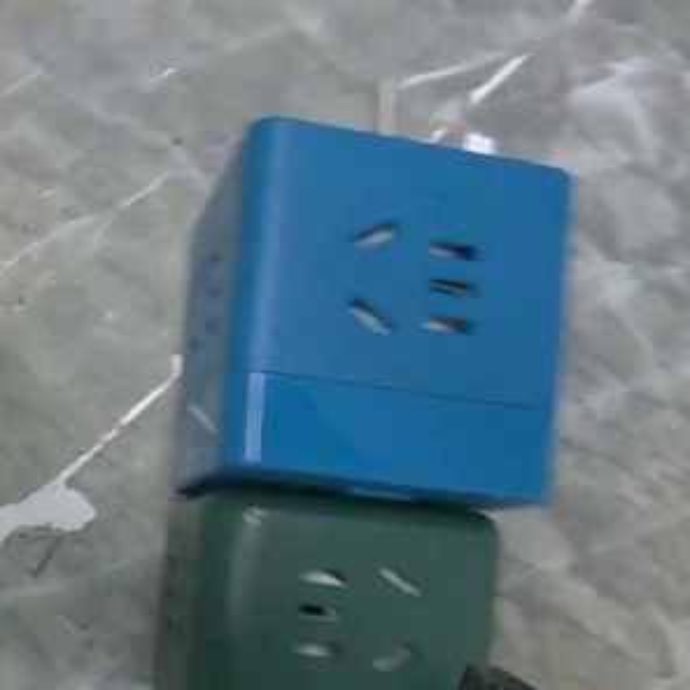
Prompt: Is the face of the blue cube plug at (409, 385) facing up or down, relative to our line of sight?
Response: up

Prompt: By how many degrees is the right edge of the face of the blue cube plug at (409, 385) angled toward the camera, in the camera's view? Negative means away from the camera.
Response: -21

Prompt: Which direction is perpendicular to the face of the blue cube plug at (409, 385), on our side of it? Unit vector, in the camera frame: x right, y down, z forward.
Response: (0.29, -0.20, -0.94)

